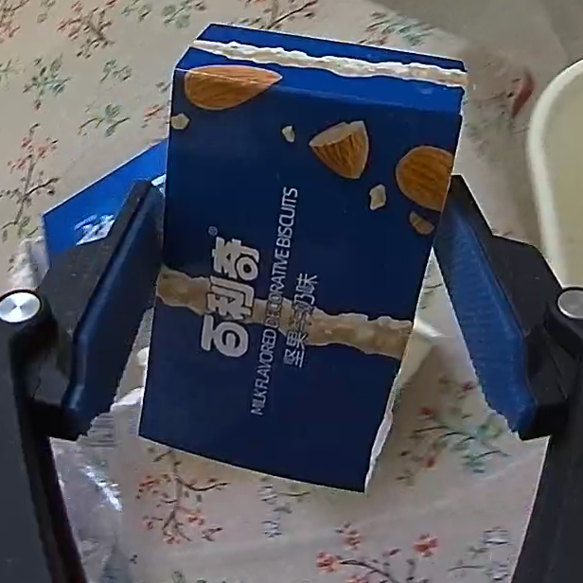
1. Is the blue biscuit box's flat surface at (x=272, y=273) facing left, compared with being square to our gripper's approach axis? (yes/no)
Yes.
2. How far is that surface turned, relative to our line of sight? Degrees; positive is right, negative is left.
-16
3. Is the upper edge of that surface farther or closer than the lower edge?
Closer.
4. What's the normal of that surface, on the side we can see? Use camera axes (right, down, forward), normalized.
[-0.22, 0.36, -0.91]
